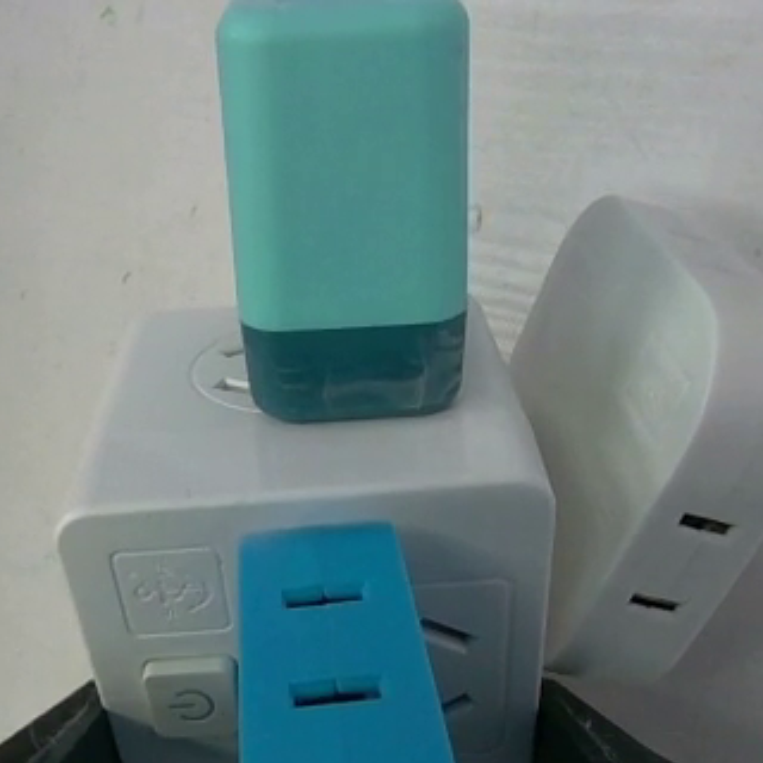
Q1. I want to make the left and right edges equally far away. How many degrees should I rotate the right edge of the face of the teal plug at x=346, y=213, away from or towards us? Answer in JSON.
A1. {"turn": "towards", "degrees": 1}

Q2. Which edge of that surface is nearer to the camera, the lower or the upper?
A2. Upper.

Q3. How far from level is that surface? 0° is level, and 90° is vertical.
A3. 46 deg.

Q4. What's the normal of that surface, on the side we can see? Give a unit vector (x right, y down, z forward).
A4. (0.05, 0.36, -0.93)

